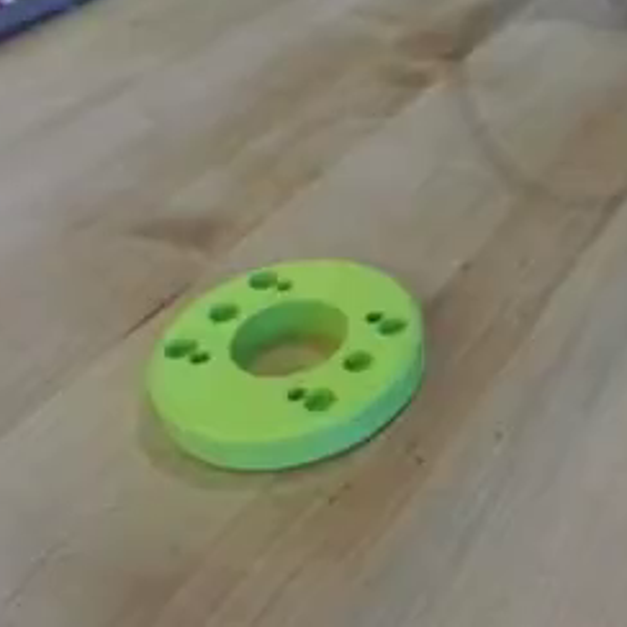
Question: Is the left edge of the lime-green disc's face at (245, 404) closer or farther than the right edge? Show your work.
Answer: Normal (right, down, forward): x=-0.19, y=-0.71, z=-0.68
Result: Farther

